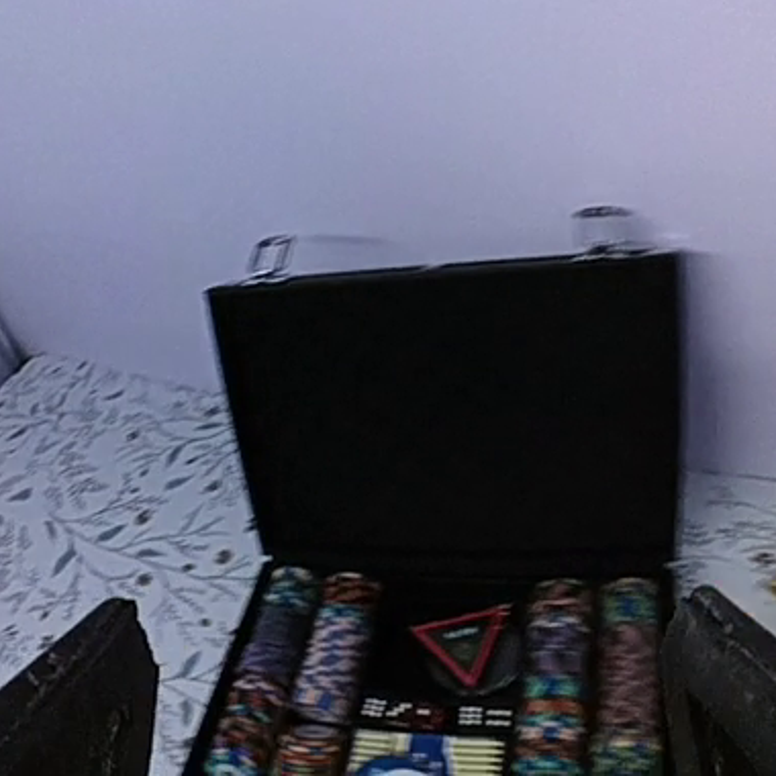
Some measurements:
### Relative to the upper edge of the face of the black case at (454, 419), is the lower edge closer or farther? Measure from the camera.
Farther

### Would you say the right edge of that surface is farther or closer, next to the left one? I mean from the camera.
Closer

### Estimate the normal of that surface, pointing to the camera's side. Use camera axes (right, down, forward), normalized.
x=-0.28, y=0.36, z=-0.89

